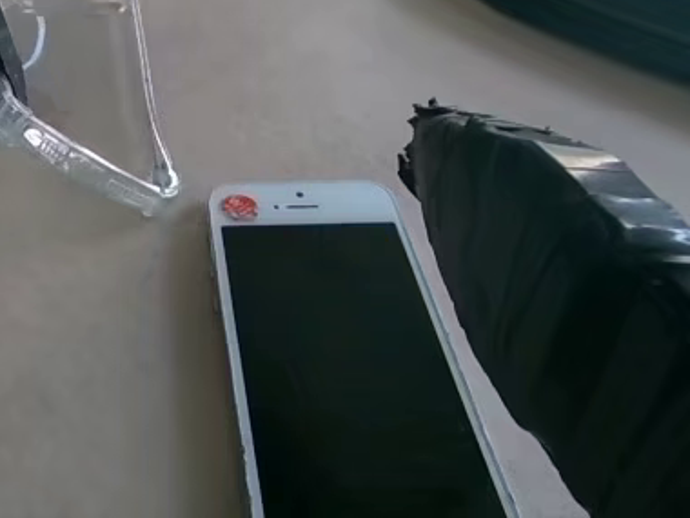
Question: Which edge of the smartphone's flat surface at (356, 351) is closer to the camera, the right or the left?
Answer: The left edge

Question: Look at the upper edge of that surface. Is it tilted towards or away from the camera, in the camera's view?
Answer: Away from the camera

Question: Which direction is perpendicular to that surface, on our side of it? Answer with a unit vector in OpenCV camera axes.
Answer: [0.22, -0.61, -0.76]

